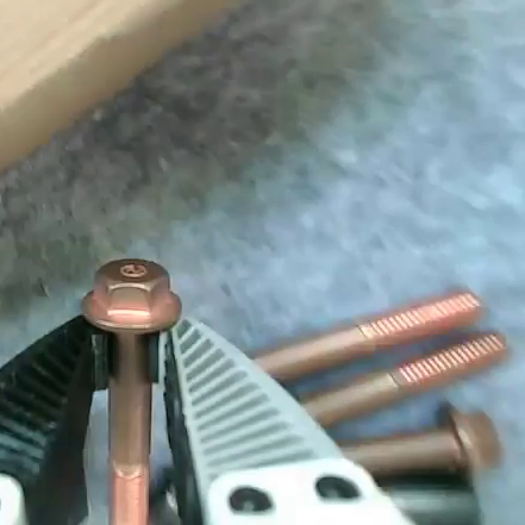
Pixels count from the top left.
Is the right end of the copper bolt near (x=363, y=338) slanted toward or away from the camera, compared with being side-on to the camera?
away
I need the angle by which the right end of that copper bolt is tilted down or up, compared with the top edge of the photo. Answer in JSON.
{"direction": "up", "degrees": 18}
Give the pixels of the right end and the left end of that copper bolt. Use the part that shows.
(x=480, y=301) and (x=259, y=371)
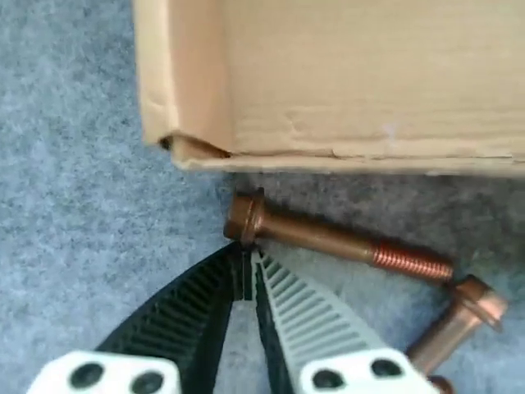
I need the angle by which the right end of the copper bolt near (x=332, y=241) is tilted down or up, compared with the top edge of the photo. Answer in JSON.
{"direction": "down", "degrees": 15}
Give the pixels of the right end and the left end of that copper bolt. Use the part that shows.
(x=452, y=274) and (x=228, y=212)
